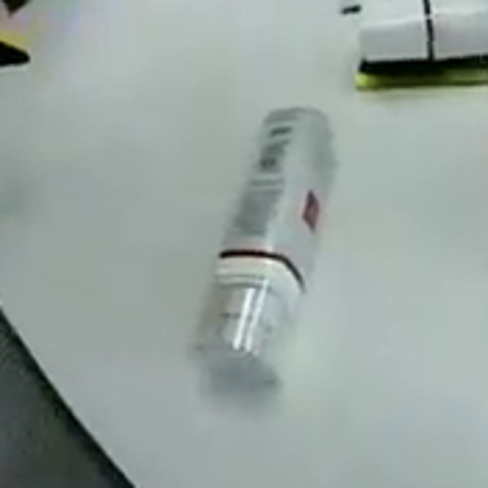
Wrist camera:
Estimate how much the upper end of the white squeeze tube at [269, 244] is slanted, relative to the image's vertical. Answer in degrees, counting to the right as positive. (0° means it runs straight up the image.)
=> 18
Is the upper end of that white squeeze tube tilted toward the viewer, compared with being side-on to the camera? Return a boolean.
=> False
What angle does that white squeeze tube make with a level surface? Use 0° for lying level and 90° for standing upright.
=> 2 deg
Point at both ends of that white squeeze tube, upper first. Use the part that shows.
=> [311, 109] and [226, 378]
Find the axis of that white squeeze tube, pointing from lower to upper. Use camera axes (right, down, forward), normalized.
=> x=0.29, y=-0.84, z=0.45
